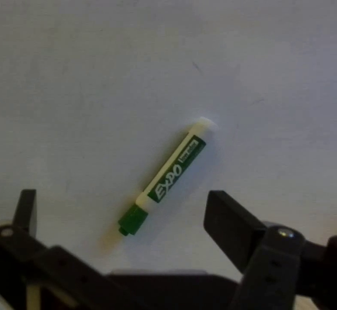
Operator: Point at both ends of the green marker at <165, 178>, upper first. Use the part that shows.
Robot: <211, 121> and <121, 233>
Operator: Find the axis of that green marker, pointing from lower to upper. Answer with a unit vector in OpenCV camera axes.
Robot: (0.60, -0.80, 0.09)
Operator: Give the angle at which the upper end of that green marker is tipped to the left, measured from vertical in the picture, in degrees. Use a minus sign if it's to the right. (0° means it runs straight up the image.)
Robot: -39
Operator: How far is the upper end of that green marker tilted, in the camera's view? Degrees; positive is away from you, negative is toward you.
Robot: 2
